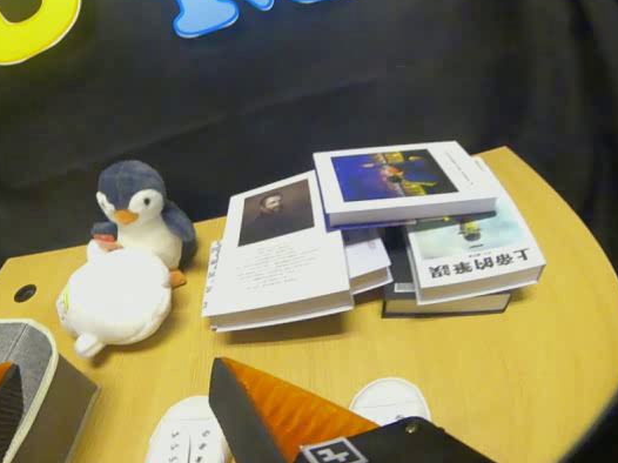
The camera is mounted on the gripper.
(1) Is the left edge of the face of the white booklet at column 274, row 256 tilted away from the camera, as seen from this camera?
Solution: Yes
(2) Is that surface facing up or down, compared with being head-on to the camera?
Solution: Up
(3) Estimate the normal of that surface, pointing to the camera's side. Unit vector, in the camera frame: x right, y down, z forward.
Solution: [-0.28, -0.72, -0.63]
